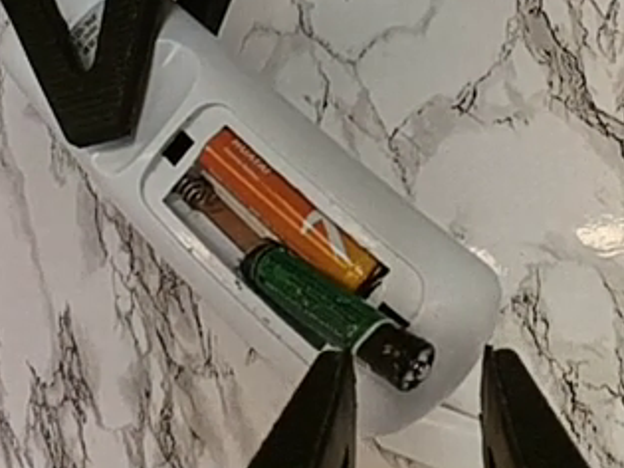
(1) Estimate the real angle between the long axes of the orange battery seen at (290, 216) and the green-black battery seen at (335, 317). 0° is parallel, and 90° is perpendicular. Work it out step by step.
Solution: Ends: left (207, 142); right (375, 286)
Axis, right to left (right, down, forward): [-0.74, -0.63, 0.22]
Other ends: right (428, 373); left (245, 258)
Other axis, left to right: [0.81, 0.52, -0.27]
Result: 8 deg
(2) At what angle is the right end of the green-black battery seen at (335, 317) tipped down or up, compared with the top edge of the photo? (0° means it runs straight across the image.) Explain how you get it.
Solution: Ends: right (428, 373); left (245, 258)
Result: 32 deg down
